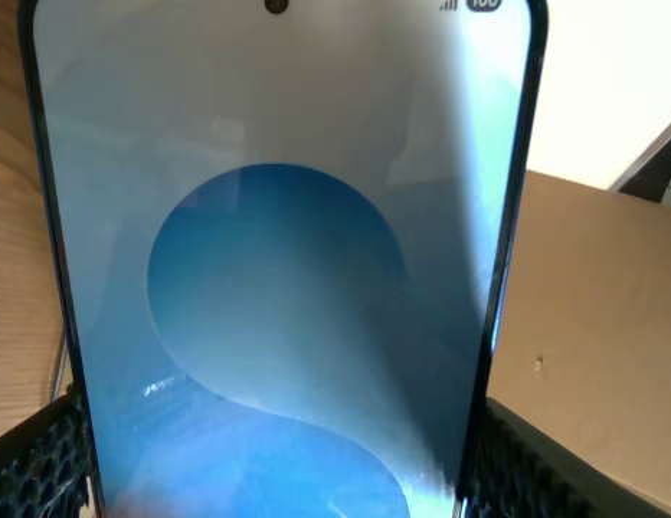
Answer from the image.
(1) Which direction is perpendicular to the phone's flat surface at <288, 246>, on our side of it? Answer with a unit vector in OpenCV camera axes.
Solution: x=0.06, y=0.28, z=-0.96
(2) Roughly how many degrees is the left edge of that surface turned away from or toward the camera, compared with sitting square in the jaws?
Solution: away by 3 degrees
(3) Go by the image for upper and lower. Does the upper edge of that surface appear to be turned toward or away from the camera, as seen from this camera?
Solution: toward
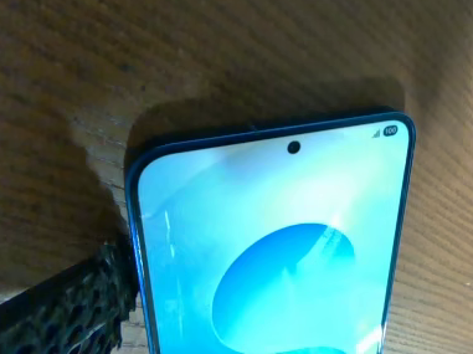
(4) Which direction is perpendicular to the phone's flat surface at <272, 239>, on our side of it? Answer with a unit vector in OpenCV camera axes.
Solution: x=0.28, y=0.46, z=-0.84
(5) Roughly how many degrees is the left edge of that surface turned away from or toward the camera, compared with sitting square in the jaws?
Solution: toward by 25 degrees
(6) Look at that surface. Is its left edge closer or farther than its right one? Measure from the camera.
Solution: closer
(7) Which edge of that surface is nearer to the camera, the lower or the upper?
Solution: upper
